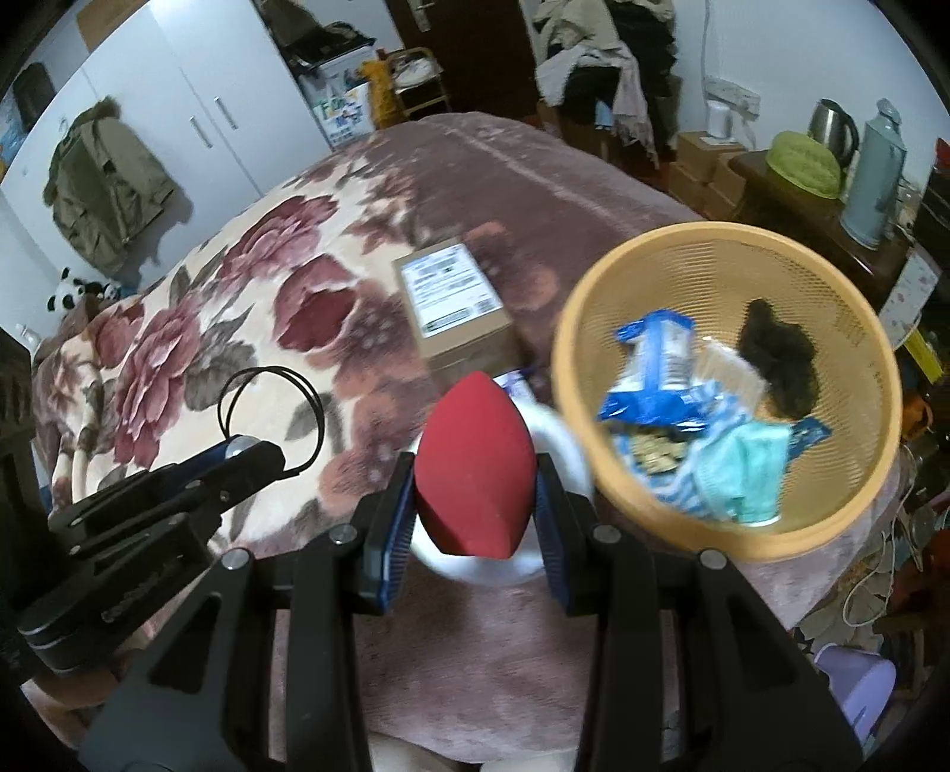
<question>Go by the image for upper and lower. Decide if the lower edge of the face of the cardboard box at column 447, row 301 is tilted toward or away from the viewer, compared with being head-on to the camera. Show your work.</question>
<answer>Normal (right, down, forward): [-0.21, -0.55, -0.81]
Result: Toward the viewer.</answer>
